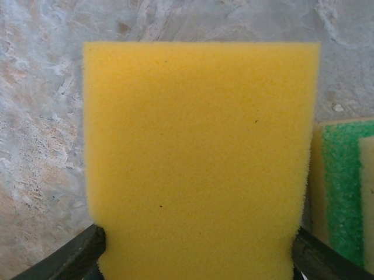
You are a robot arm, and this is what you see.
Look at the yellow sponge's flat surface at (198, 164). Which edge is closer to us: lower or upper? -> the upper edge
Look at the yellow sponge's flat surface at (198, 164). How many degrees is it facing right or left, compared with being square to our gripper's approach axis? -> 4° left
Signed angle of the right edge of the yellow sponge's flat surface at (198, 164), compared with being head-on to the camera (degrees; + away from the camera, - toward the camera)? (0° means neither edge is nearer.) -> -2
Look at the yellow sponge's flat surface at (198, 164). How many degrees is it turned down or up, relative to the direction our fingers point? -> 16° up
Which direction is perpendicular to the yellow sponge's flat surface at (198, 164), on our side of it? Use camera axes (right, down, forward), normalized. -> x=-0.09, y=0.18, z=-0.98
